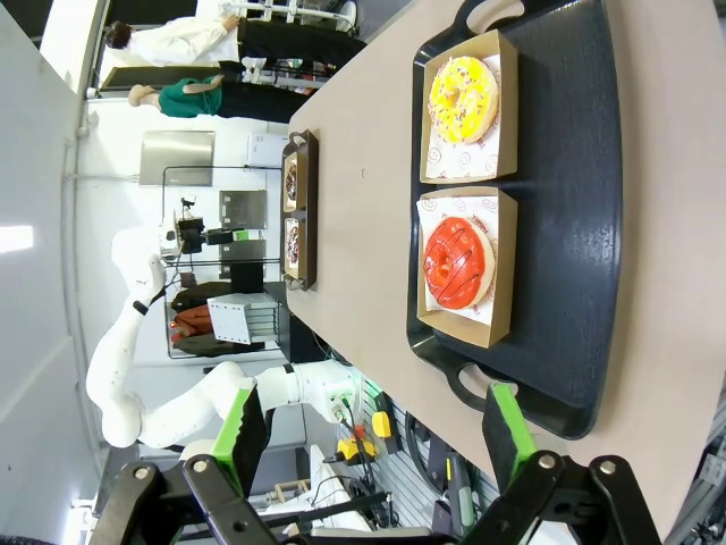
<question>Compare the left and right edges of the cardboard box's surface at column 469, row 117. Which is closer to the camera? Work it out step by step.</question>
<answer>Normal (right, down, forward): x=-0.87, y=0.13, z=-0.48
Result: Right</answer>
